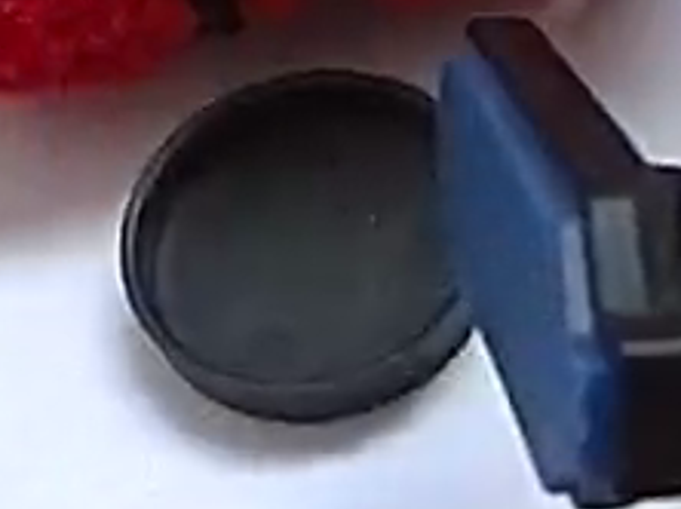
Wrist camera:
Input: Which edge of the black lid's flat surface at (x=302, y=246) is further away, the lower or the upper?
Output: the upper edge
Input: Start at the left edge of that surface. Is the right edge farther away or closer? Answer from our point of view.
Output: closer
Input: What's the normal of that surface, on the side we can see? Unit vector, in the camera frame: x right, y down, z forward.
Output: x=-0.30, y=-0.42, z=-0.85
